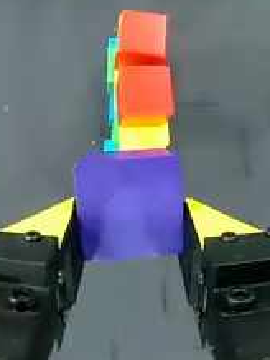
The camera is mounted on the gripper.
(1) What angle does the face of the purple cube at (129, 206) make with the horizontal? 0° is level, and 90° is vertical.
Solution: 15°
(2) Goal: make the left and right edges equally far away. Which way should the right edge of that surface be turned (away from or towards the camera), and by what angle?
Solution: turn it 5° towards the camera
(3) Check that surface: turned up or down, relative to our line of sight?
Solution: down
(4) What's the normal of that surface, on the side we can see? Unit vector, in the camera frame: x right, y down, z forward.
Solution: [0.10, 0.18, -0.98]
